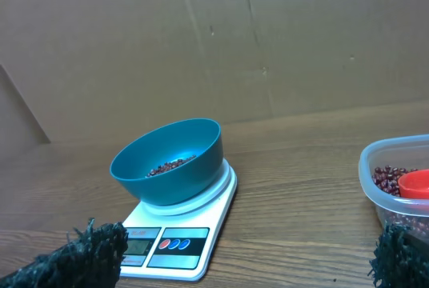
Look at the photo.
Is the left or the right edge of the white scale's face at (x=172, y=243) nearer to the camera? The right edge.
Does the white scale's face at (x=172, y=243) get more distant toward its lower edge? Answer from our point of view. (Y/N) N
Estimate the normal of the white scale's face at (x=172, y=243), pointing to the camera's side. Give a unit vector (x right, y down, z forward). (-0.32, -0.79, -0.52)
